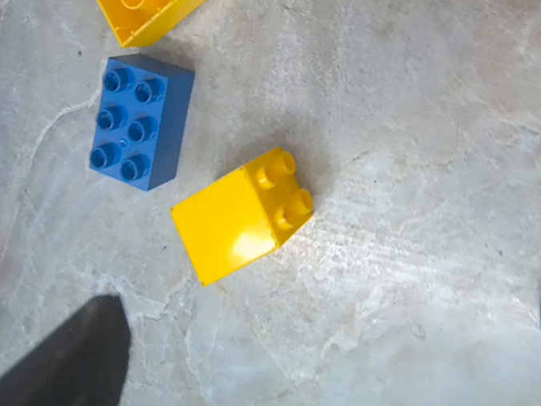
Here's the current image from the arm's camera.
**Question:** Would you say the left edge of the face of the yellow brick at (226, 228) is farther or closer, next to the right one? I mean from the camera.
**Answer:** Farther

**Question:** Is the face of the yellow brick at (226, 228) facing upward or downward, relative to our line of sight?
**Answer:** Downward

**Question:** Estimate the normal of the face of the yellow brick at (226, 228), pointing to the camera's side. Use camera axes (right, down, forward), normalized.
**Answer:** [-0.46, 0.29, -0.84]

